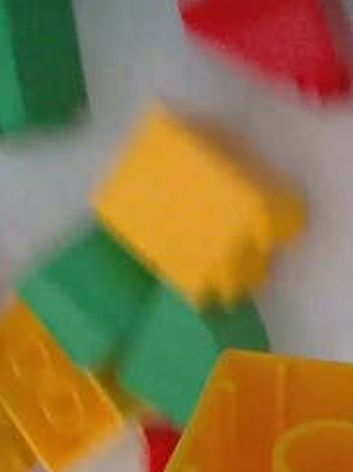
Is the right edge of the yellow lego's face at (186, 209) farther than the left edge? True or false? false
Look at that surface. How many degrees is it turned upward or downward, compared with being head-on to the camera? 1° downward
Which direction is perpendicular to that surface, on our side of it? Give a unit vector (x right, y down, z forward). x=-0.45, y=0.05, z=-0.89
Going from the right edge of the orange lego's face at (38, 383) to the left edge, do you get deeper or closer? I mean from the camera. deeper
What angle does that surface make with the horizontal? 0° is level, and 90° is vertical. 2°
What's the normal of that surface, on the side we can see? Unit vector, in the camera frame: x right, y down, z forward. x=-0.43, y=0.05, z=-0.90
